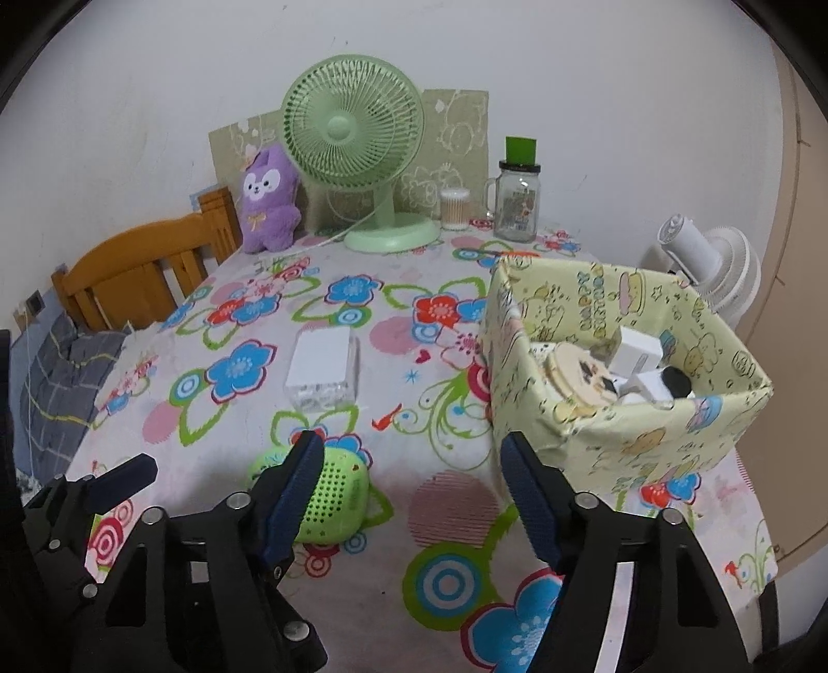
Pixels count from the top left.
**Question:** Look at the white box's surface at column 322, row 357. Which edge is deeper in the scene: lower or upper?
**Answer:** The upper edge

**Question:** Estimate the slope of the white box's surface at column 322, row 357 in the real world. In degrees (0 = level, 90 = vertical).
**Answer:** 0°

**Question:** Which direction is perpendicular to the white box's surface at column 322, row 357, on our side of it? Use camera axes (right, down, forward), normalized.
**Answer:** x=-0.05, y=-0.79, z=-0.62

